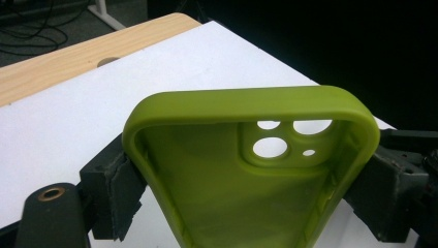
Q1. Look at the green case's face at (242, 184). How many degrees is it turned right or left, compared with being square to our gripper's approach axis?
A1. 1° left

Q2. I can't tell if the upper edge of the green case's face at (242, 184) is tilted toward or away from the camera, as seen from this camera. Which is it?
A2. toward

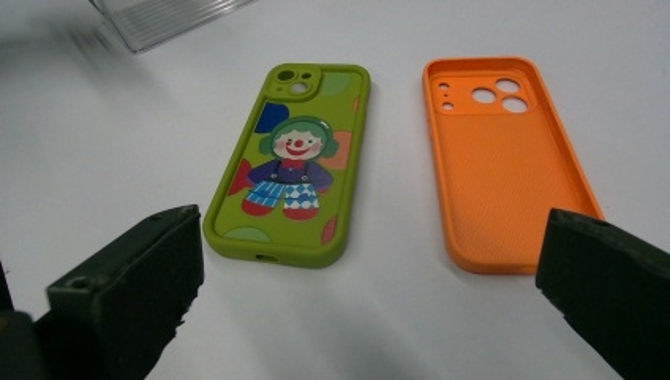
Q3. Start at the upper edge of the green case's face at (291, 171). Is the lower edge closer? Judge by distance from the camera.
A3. yes

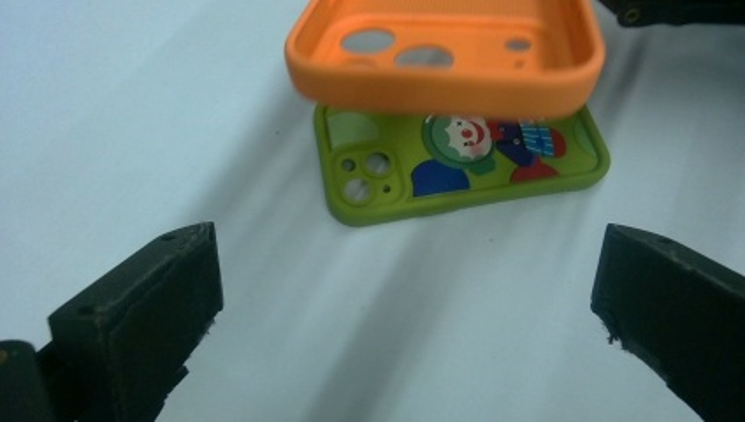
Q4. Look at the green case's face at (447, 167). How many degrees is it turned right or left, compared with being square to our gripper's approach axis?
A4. 6° right

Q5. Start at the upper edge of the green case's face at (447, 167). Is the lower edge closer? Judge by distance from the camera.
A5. yes

